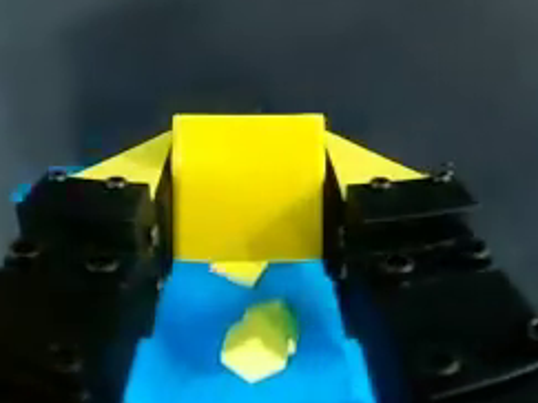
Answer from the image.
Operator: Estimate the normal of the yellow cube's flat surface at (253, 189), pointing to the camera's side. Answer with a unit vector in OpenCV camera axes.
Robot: x=0.03, y=0.11, z=-0.99
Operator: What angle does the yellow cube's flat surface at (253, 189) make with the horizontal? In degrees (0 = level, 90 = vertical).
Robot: 19°.
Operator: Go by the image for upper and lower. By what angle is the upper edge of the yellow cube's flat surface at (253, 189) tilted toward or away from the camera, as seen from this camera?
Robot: 5° toward.
